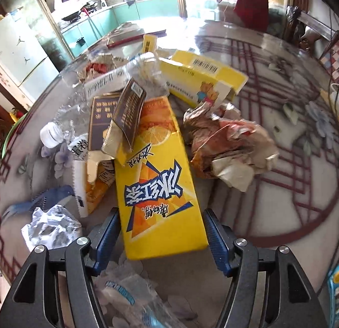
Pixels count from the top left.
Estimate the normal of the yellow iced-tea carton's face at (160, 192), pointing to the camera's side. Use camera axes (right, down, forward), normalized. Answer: (-0.15, -0.40, -0.90)
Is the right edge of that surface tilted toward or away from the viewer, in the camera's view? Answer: toward the viewer
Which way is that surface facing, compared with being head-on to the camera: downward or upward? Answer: upward
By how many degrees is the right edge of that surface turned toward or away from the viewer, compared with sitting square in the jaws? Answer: 12 degrees toward the viewer
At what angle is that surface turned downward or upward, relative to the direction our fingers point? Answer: 37 degrees upward
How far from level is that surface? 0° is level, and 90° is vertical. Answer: 3 degrees
